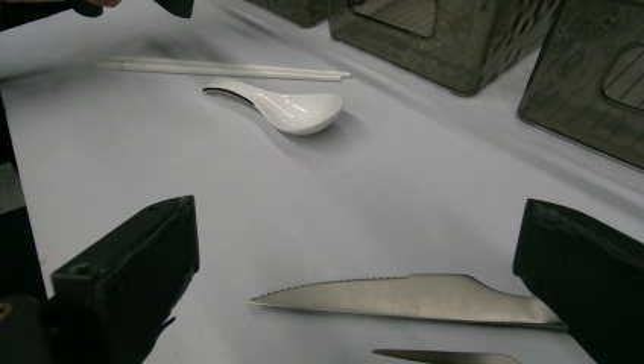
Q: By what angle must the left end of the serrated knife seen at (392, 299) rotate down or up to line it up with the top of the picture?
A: Turn it down by 1 degree
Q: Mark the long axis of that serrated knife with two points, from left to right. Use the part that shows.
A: (251, 295) and (557, 302)
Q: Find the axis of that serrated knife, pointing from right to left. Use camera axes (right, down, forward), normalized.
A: (-0.99, 0.03, 0.15)
